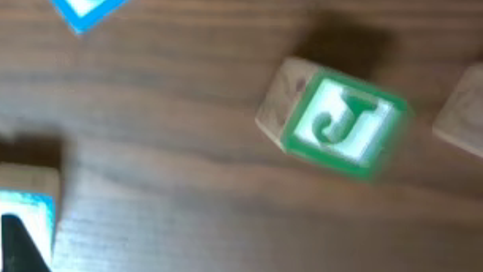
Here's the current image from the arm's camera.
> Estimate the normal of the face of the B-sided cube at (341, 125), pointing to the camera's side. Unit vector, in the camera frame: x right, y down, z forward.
x=0.21, y=0.28, z=-0.94
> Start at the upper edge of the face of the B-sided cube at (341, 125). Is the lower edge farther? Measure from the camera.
Yes.
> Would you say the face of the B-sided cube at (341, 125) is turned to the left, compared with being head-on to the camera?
No.
